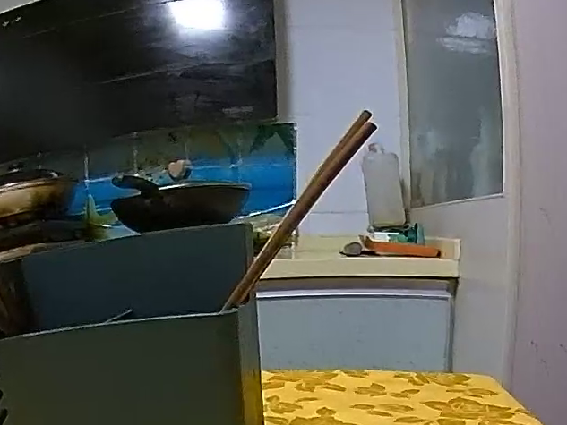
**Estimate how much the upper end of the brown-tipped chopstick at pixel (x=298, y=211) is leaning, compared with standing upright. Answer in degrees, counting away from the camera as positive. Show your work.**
Ends: upper (x=373, y=115); lower (x=228, y=312)
Axis, lower to upper (right, down, forward): x=0.53, y=-0.80, z=0.29
Up: x=-0.04, y=-1.00, z=0.04
Result: 19

